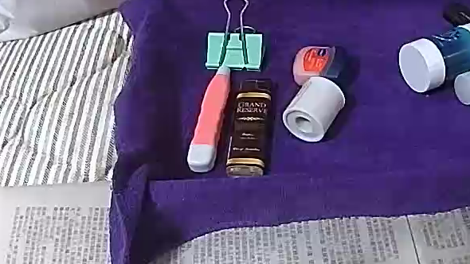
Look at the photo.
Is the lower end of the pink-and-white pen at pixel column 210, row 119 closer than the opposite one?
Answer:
yes
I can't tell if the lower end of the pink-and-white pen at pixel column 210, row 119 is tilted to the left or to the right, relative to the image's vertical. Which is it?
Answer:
left
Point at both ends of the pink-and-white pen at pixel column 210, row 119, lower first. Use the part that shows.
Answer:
column 197, row 172 and column 224, row 66
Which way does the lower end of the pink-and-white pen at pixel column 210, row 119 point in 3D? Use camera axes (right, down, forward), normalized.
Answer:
[-0.16, 0.76, -0.63]
